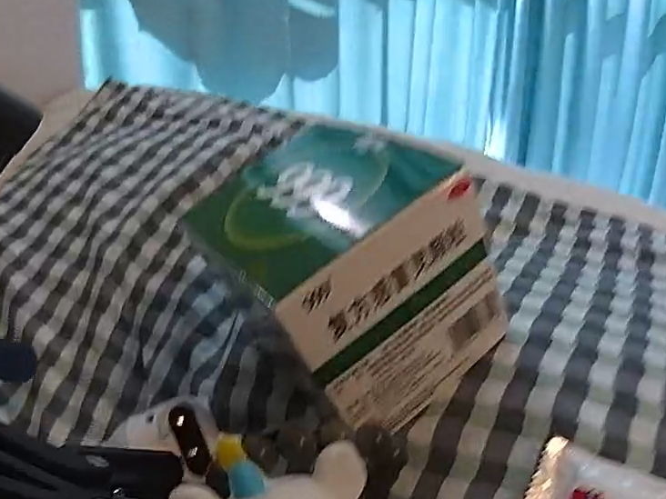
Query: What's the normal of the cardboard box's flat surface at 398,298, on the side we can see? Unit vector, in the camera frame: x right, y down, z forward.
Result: (0.46, 0.26, -0.85)
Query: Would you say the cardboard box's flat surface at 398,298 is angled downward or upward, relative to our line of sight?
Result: Downward
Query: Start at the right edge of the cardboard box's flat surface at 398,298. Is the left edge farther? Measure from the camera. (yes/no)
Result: No
